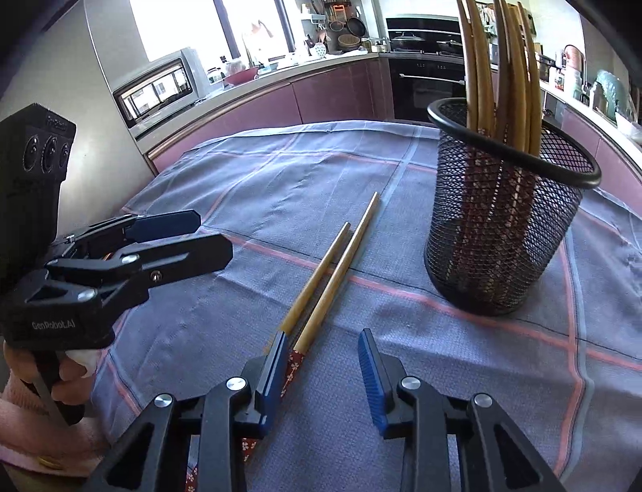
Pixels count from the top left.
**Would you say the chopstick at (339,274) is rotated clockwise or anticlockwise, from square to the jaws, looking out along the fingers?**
clockwise

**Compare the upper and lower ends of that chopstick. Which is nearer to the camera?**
lower

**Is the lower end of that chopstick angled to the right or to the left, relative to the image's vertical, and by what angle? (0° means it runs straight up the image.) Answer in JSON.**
{"direction": "left", "degrees": 27}

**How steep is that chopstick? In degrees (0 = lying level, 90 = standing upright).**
1°

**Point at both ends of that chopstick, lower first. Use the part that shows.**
(298,354) and (378,193)

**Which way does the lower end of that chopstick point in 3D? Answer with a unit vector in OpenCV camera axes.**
[-0.42, 0.69, -0.59]

